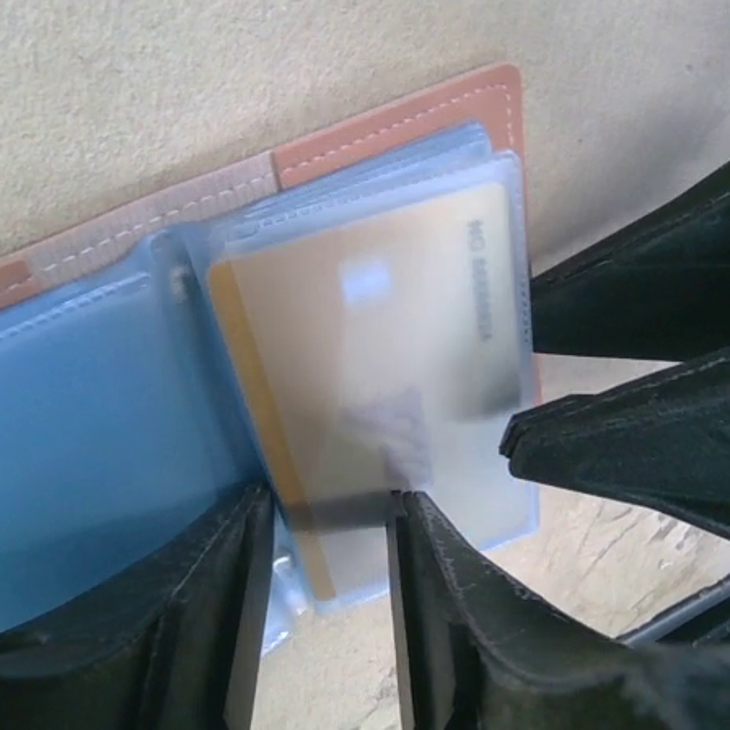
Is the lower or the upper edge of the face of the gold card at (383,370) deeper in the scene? Lower
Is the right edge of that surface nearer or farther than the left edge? Farther
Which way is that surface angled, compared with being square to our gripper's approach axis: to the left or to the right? Right
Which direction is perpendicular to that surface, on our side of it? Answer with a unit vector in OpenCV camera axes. x=0.36, y=0.36, z=-0.86
